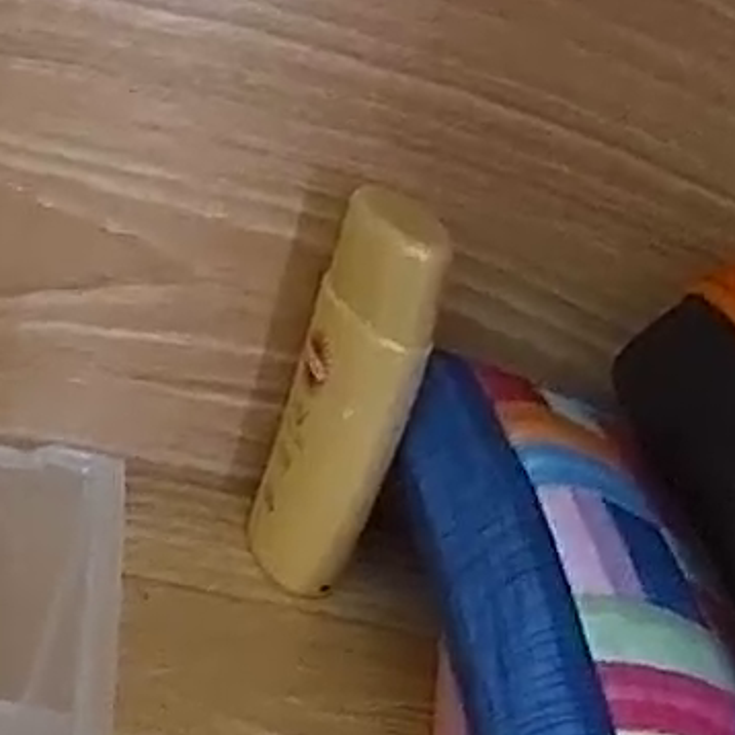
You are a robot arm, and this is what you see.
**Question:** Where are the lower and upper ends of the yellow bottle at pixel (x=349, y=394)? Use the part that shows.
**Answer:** (x=280, y=590) and (x=407, y=196)

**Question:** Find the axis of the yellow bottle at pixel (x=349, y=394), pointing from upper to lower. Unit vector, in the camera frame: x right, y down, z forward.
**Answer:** x=-0.32, y=0.86, z=0.39

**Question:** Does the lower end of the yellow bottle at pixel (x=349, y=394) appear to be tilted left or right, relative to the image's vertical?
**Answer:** Left.

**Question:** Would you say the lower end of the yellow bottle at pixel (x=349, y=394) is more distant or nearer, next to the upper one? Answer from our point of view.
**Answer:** More distant.

